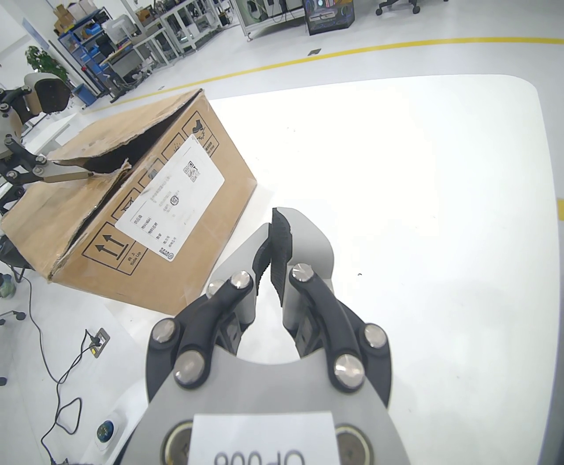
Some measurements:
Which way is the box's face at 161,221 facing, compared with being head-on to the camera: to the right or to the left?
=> right
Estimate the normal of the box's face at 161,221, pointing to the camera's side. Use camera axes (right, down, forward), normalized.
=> x=0.87, y=0.17, z=-0.47
